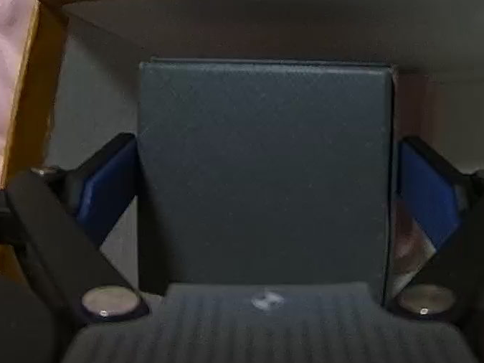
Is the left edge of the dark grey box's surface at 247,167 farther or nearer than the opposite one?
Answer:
farther
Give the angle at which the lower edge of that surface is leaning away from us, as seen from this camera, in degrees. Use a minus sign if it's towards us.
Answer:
5
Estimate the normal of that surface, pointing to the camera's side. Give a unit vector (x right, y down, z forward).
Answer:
[-0.17, 0.11, -0.98]
